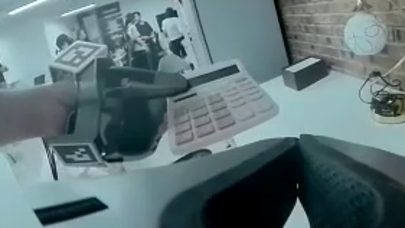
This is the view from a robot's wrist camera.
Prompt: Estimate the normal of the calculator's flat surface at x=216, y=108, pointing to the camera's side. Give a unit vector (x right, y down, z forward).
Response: x=-0.29, y=-0.68, z=-0.67

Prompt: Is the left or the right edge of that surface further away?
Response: left

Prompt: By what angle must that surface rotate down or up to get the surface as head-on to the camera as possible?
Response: turn it down by 46 degrees

